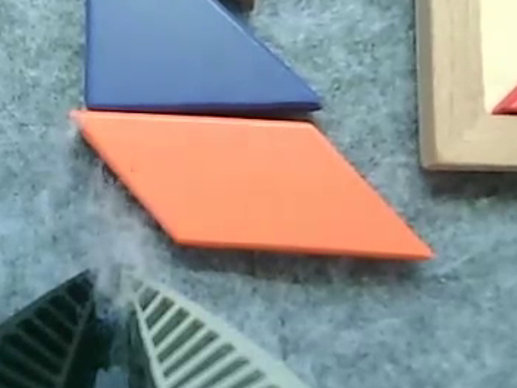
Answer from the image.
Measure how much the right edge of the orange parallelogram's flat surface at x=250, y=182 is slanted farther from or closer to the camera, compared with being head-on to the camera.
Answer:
5° farther
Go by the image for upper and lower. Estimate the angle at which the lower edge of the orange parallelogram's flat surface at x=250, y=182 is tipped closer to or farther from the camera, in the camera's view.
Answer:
7° closer
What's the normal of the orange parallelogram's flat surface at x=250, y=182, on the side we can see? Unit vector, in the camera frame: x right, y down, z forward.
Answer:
[0.11, -0.11, -0.99]
